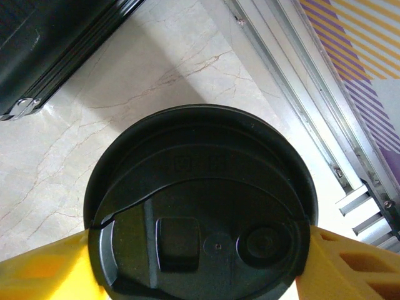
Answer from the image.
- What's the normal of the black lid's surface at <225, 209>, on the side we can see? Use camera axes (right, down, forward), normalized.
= [-0.01, 0.20, -0.98]
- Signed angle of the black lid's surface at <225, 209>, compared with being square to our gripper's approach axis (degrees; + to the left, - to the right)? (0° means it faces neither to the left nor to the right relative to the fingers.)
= 0
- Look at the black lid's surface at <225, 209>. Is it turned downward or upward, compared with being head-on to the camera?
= down
